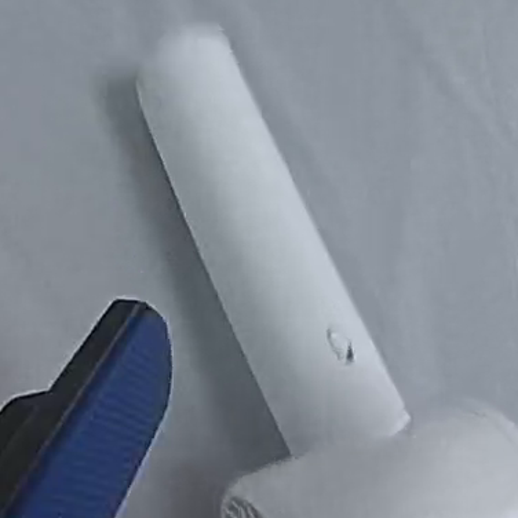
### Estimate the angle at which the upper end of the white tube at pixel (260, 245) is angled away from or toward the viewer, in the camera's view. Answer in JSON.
{"direction": "away", "degrees": 23}

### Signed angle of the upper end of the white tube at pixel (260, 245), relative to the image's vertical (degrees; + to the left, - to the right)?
23

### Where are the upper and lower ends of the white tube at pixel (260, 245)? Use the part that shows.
(175, 33) and (355, 452)

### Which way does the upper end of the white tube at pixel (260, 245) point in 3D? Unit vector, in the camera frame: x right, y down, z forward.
[-0.36, -0.87, 0.35]

